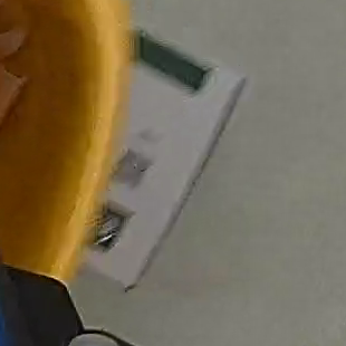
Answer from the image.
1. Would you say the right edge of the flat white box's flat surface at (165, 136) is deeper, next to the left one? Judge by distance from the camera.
yes
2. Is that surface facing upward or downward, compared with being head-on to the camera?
downward
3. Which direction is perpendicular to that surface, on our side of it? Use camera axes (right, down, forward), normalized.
(0.27, 0.20, -0.94)
